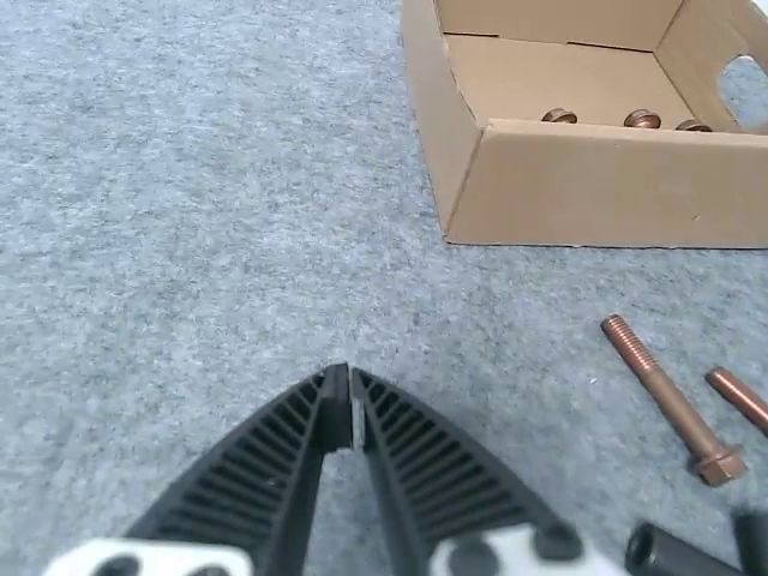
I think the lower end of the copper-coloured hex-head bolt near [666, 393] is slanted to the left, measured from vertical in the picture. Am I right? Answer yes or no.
no

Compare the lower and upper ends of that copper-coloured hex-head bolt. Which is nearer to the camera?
lower

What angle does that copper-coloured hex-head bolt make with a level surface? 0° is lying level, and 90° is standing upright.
6°

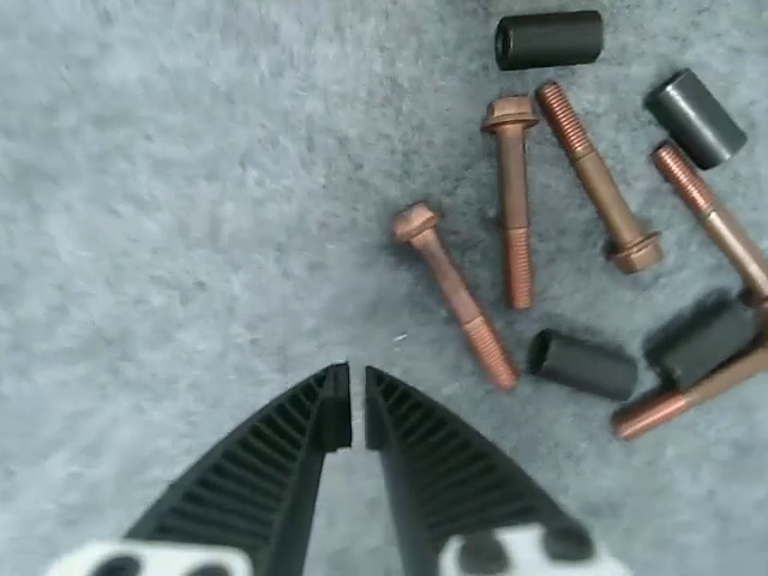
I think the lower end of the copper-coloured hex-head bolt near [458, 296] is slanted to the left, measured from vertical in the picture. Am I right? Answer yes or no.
no

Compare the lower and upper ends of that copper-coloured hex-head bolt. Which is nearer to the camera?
upper

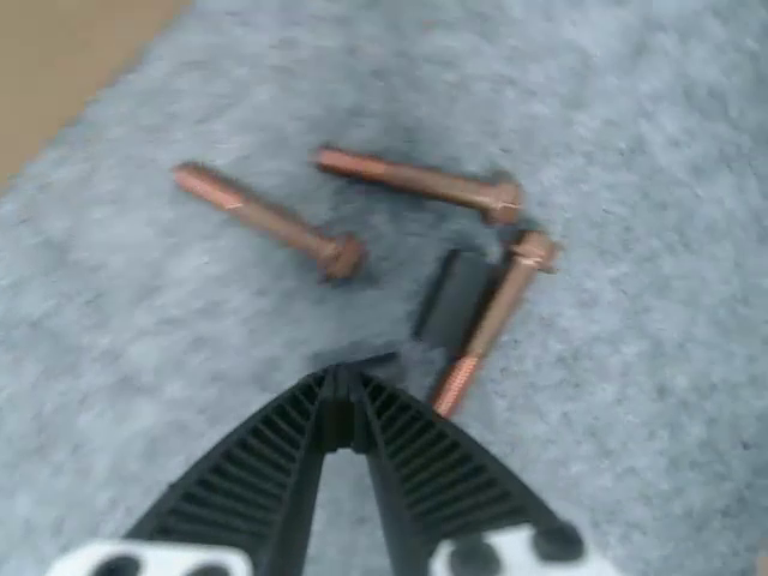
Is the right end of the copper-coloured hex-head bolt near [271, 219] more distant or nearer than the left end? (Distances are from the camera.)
nearer

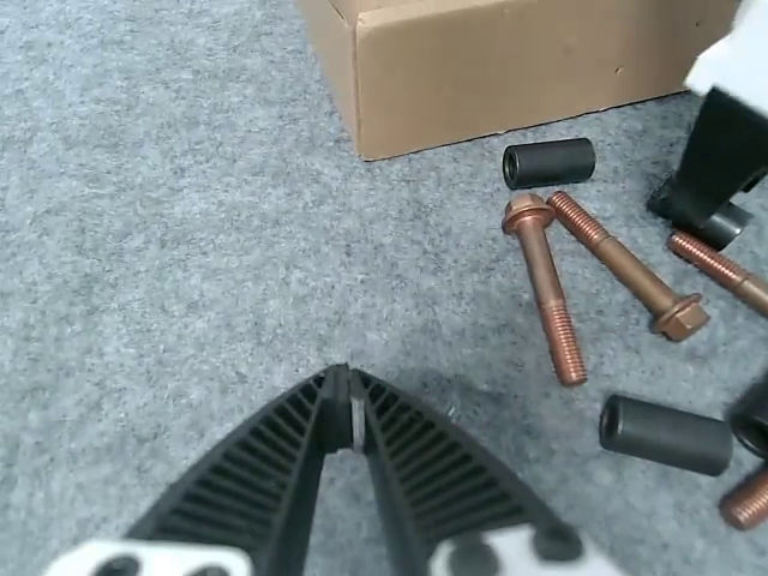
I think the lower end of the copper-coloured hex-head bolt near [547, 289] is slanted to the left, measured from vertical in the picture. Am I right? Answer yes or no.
no

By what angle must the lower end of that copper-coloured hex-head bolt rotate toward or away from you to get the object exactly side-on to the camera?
turn it away from me by 22°

